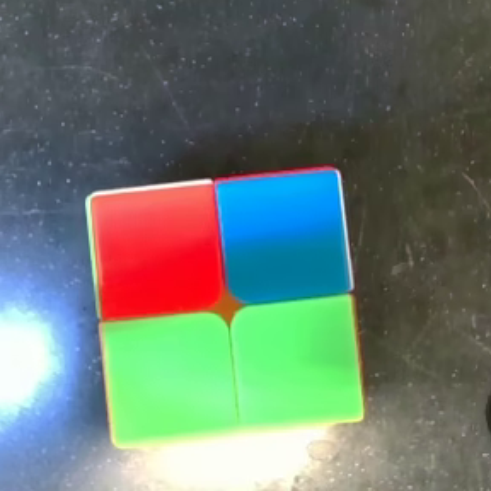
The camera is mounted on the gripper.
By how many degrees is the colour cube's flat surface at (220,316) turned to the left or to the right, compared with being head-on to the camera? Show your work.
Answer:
Normal (right, down, forward): [0.07, 0.08, -0.99]
Result: 1° right
